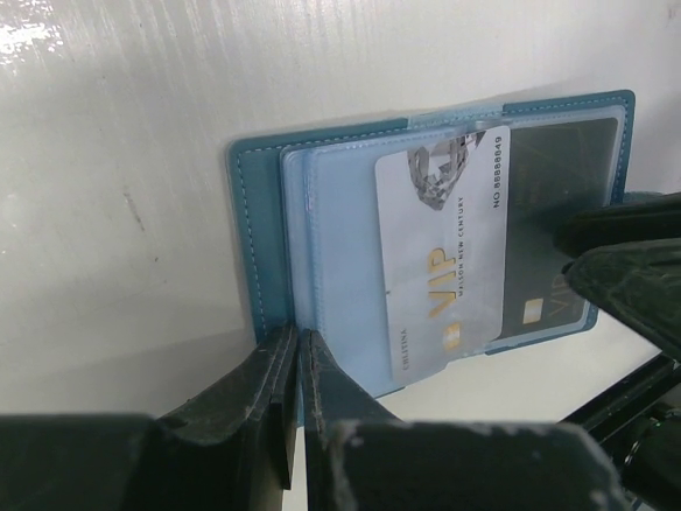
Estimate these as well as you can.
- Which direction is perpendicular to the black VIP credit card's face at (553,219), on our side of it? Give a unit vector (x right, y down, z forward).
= (0.39, 0.28, -0.88)
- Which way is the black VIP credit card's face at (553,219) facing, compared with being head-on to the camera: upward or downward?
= down
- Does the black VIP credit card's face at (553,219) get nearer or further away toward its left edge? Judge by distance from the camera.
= nearer
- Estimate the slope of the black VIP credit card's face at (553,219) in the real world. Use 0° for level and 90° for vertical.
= 8°
